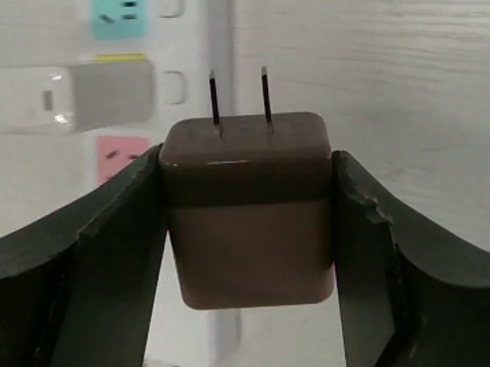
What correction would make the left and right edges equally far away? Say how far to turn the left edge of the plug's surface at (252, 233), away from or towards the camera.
Turn it towards the camera by 3°

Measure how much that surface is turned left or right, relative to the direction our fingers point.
Left by 1°

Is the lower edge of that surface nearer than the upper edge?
No

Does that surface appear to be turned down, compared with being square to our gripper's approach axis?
No

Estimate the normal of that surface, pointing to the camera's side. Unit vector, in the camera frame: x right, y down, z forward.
[-0.06, 0.51, -0.86]

